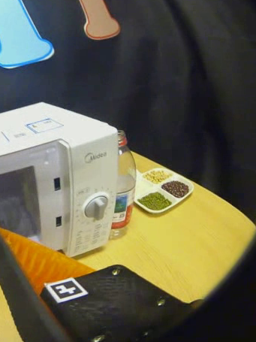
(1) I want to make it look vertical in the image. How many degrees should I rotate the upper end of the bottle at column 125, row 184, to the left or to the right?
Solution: turn it 3° to the left
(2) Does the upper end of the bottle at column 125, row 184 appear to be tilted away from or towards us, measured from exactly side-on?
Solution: towards us
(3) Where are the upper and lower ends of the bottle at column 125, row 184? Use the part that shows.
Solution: column 124, row 130 and column 118, row 238
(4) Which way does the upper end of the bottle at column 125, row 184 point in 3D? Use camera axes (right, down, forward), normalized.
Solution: (-0.02, -0.93, -0.37)
